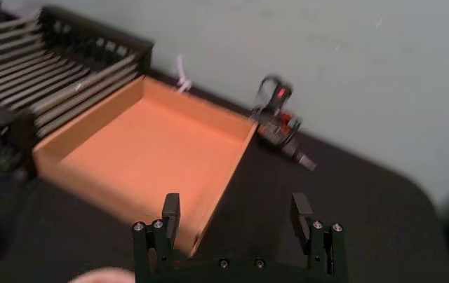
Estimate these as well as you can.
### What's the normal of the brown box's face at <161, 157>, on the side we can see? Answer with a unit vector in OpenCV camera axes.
[0.21, -0.73, -0.65]

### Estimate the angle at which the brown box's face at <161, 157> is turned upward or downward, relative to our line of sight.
upward by 44°

